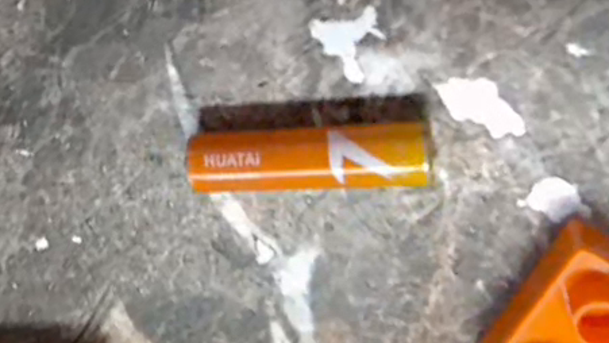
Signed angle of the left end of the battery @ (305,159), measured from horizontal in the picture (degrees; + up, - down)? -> -3
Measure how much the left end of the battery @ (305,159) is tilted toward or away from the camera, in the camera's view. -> 11 degrees away
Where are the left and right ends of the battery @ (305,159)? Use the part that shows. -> (188,166) and (429,152)
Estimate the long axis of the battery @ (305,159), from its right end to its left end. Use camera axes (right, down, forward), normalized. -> x=-0.98, y=0.07, z=0.19
